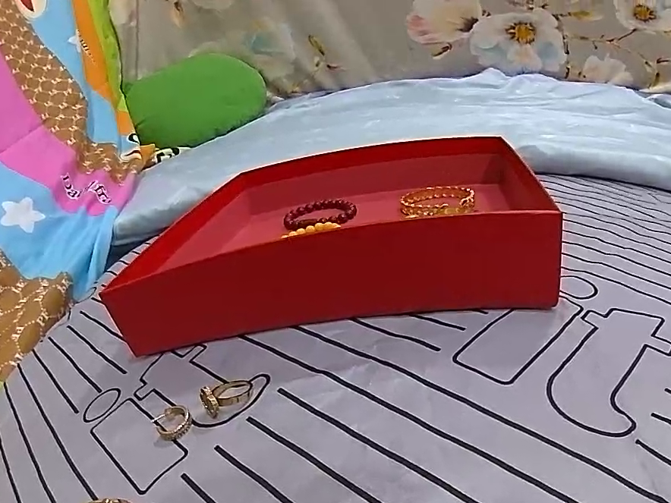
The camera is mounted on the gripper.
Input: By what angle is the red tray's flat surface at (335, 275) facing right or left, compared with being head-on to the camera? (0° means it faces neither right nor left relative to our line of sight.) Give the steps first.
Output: Normal (right, down, forward): x=-0.16, y=0.43, z=-0.89
Result: Left by 11°
